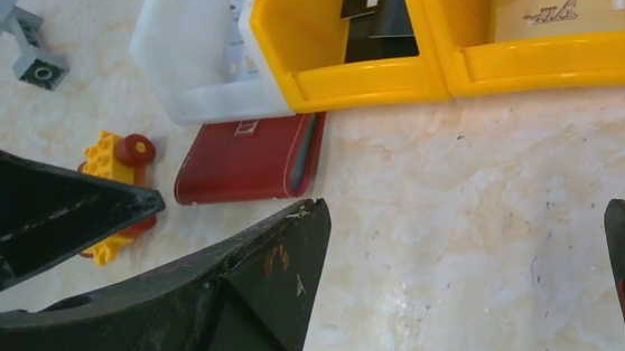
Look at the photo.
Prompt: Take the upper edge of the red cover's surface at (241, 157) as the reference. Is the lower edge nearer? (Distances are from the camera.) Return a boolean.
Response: True

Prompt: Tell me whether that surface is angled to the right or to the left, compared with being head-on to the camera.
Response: To the left.

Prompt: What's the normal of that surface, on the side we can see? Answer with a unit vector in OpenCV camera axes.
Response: x=-0.60, y=-0.39, z=-0.70

